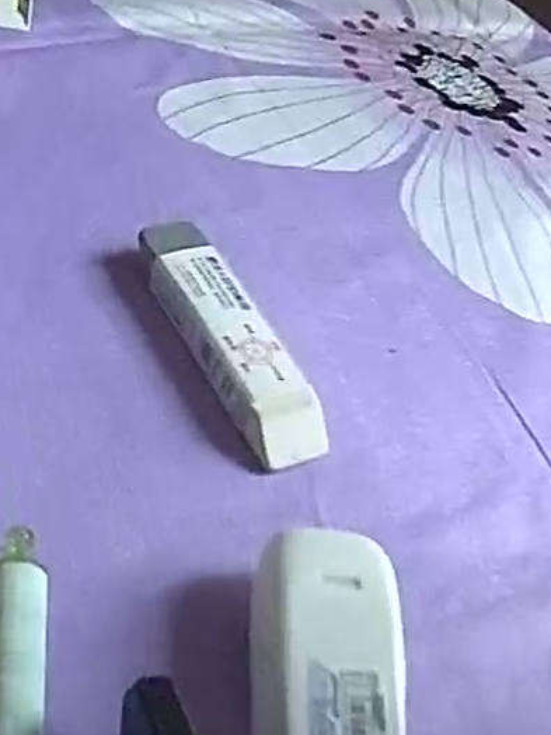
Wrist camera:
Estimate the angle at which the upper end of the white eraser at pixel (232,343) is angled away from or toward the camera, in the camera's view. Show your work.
Ends: upper (152,224); lower (307,466)
Axis, lower to upper (right, down, forward): (-0.48, -0.75, 0.46)
Result: 31° away
